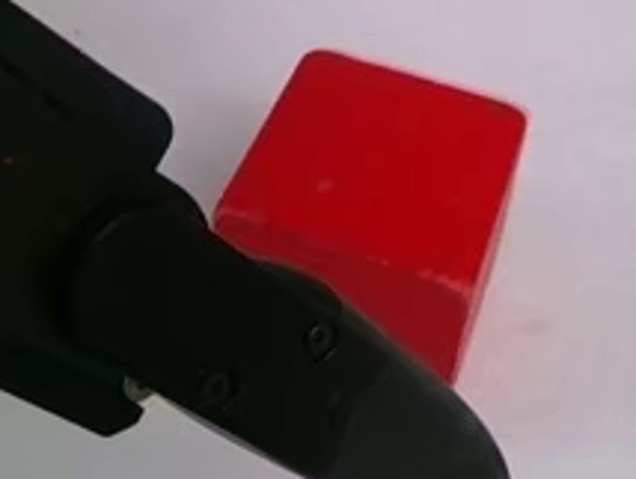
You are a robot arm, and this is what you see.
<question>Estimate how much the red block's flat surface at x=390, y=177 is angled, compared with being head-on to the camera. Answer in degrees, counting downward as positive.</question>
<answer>-40</answer>
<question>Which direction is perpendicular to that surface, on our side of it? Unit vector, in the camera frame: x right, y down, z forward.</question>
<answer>[0.05, -0.60, -0.80]</answer>
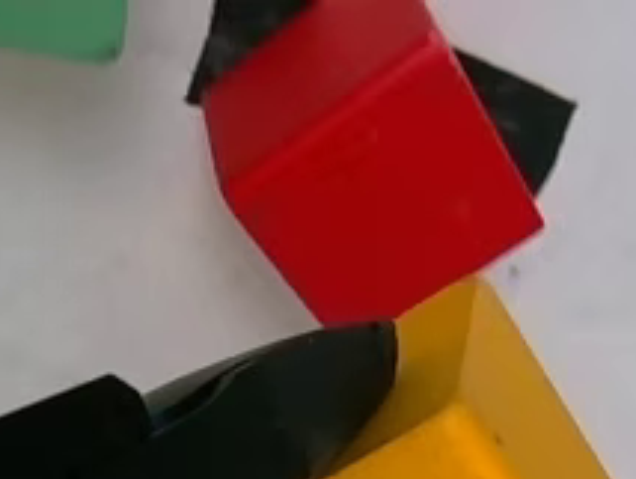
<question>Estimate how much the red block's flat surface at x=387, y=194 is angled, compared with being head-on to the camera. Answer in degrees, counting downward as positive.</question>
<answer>31</answer>
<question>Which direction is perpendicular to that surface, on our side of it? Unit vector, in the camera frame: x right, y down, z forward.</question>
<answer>[0.10, 0.53, -0.84]</answer>
